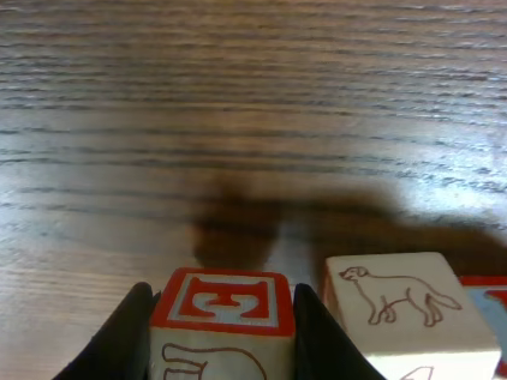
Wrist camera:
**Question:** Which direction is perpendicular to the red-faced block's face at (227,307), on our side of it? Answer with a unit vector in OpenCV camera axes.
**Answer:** x=0.06, y=-0.93, z=-0.37

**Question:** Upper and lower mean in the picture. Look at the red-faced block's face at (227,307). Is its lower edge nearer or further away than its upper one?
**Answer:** nearer

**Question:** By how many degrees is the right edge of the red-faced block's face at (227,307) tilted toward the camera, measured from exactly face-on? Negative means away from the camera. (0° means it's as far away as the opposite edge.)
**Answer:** -4

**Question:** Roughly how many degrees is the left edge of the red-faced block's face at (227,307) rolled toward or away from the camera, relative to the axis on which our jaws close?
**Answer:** 2° toward

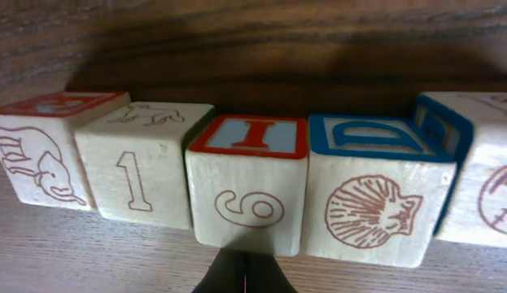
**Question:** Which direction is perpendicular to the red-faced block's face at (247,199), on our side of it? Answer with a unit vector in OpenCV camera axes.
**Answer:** x=-0.17, y=0.42, z=-0.89

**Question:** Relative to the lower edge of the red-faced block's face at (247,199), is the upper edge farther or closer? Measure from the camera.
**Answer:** closer

